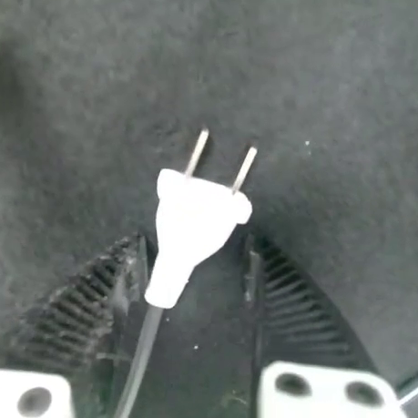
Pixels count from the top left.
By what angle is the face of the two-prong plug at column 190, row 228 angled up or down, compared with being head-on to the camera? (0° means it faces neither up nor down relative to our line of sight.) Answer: 29 degrees down.
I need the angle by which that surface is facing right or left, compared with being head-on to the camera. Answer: 4 degrees left.
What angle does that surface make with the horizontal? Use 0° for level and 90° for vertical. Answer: 2 degrees.
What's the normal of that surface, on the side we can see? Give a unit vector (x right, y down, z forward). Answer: [-0.02, 0.44, -0.90]
